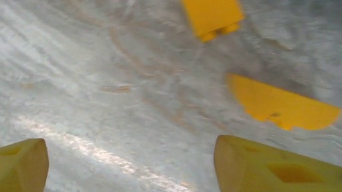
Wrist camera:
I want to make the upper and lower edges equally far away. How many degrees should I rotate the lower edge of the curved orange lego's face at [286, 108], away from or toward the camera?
Turn it 13° toward the camera
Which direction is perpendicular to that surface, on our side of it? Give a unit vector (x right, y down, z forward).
x=-0.05, y=0.19, z=-0.98
